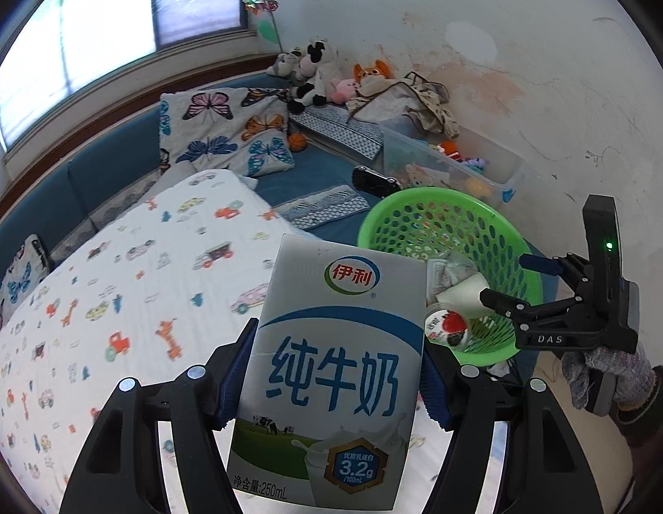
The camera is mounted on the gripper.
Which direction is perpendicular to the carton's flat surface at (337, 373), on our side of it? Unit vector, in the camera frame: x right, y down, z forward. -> (0.07, -0.51, -0.86)
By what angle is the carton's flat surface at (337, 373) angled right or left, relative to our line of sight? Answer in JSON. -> {"direction": "right", "degrees": 5}
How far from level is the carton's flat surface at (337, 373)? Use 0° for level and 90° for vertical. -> 10 deg
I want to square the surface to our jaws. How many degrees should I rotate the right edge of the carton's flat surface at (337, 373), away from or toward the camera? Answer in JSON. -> {"turn": "toward", "degrees": 3}
